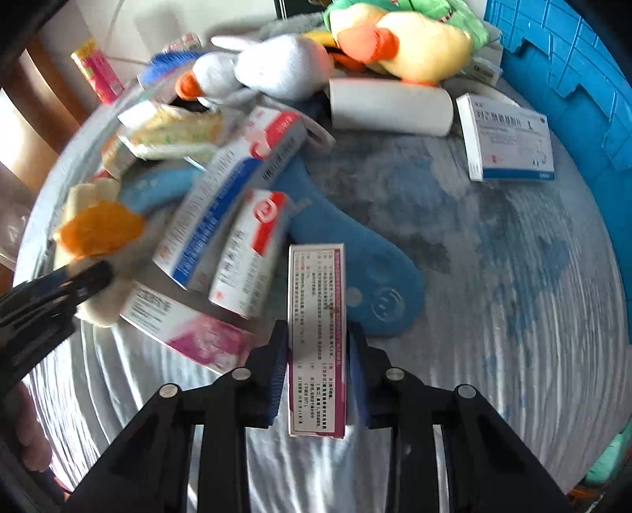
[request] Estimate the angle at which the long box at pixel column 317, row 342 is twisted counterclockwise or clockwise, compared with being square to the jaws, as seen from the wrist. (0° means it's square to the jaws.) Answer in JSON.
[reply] {"direction": "counterclockwise", "degrees": 1}
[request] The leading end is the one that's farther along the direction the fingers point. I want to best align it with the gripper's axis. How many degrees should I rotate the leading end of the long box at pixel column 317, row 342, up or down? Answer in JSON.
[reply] {"turn": "down", "degrees": 54}
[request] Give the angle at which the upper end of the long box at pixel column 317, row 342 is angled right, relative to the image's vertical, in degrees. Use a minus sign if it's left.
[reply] -1
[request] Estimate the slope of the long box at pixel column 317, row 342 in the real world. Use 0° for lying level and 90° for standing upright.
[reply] 2°
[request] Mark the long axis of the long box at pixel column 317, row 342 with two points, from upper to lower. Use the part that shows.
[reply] column 315, row 244 and column 318, row 438
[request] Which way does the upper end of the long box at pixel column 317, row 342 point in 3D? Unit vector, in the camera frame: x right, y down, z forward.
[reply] [-0.02, -0.92, 0.40]
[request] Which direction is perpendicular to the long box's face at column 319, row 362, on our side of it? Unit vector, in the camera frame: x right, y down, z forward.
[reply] [-0.13, -0.40, -0.91]
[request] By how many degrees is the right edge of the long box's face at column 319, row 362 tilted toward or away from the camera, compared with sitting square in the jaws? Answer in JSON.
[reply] {"direction": "toward", "degrees": 8}
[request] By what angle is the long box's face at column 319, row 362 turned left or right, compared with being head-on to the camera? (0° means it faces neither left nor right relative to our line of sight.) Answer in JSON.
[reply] {"direction": "left", "degrees": 7}
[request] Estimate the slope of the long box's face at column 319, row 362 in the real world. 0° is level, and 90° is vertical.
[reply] 4°
